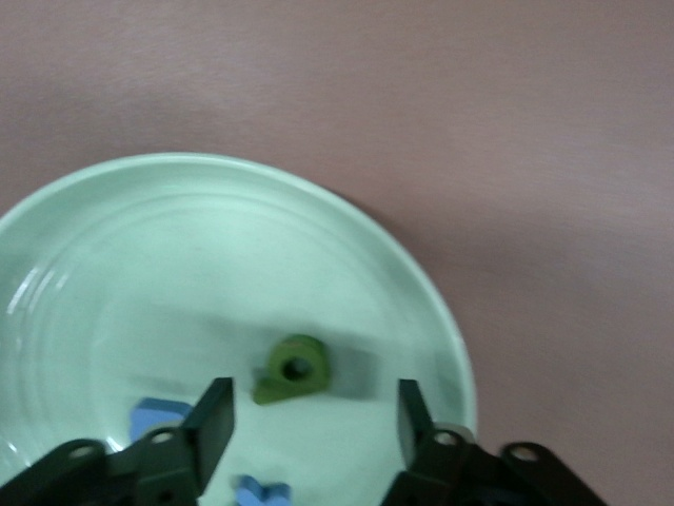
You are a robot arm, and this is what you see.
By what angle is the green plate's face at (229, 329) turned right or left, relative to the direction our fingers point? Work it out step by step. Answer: Normal (right, down, forward): x=-0.04, y=0.22, z=-0.97
Fingers: x=0.01, y=-0.08, z=1.00
Result: 2° left.
